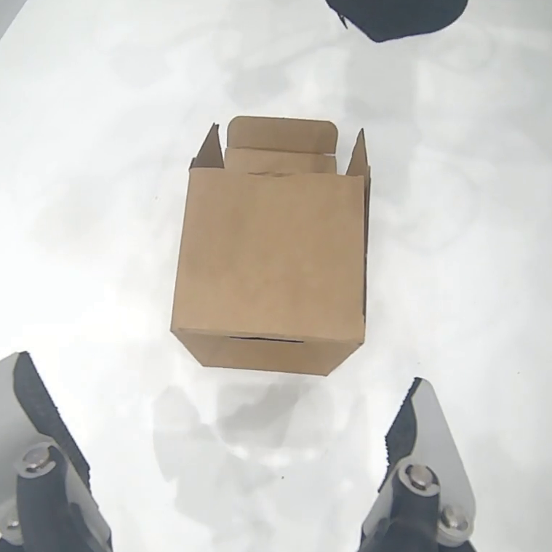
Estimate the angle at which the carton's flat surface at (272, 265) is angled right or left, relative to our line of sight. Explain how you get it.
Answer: Normal (right, down, forward): x=0.05, y=-0.41, z=-0.91
Result: 3° right.
